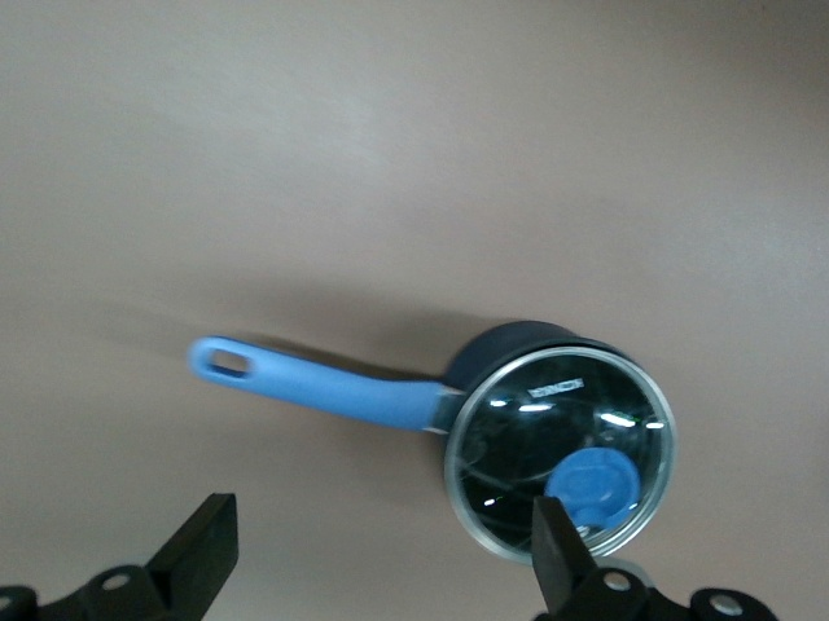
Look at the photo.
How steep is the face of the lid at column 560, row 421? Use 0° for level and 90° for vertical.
2 degrees
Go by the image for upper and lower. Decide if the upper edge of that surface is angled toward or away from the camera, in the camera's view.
Toward
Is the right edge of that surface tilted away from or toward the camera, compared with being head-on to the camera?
Away
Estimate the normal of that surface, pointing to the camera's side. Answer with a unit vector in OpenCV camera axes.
[0.11, 0.18, -0.98]
